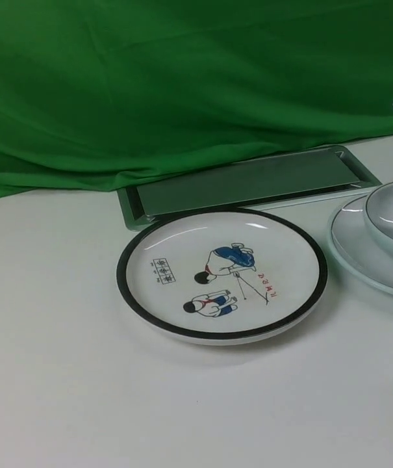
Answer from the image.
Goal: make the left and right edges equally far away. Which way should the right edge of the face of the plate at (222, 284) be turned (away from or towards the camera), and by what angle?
turn it away from the camera by 2°
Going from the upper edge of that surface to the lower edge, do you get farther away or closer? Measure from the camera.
closer
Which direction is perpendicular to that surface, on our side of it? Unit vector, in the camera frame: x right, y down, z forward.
x=-0.05, y=-0.80, z=-0.59
